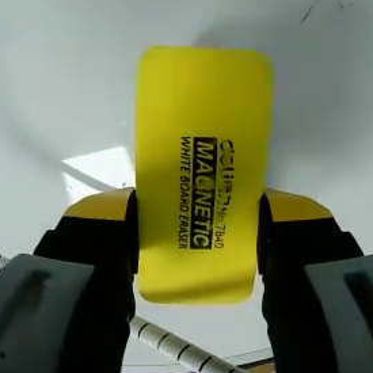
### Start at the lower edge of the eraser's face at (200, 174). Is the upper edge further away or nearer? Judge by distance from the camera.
nearer

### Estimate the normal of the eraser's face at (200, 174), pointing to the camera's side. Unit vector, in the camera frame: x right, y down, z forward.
x=-0.01, y=0.32, z=-0.95

